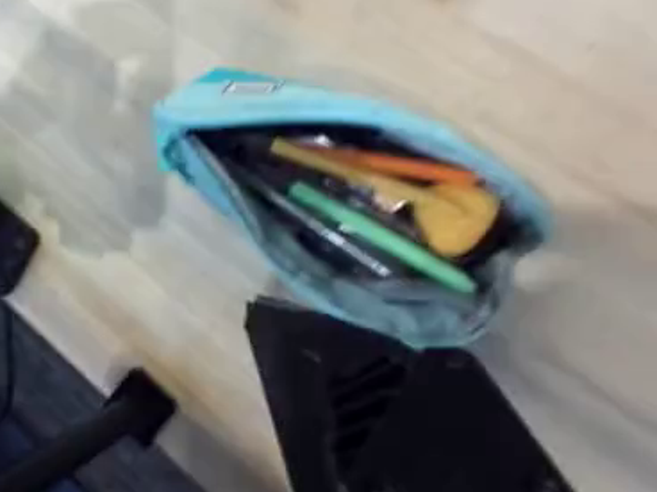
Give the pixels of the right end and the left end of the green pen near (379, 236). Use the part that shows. (476, 290) and (291, 186)
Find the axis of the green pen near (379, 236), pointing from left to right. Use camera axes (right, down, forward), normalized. [0.84, 0.53, -0.10]
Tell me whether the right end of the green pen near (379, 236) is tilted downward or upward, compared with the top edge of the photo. Downward
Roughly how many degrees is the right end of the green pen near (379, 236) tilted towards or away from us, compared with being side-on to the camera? Towards us by 3°
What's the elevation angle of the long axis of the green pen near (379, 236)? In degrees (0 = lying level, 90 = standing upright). 2°
